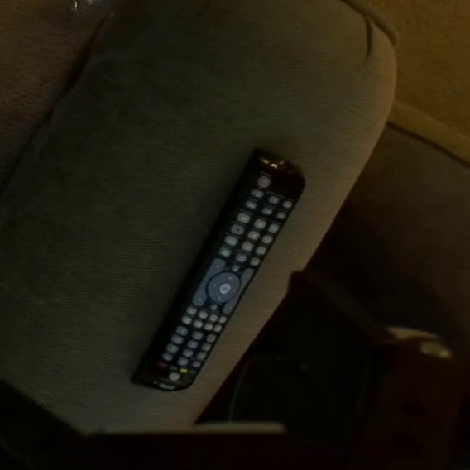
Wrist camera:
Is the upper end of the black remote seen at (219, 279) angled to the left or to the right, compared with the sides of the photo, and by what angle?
to the right by 29 deg
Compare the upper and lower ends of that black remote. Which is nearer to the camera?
the upper end
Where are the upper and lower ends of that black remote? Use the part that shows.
(286, 161) and (154, 395)
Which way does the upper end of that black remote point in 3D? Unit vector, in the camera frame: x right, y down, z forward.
(0.46, -0.87, -0.18)
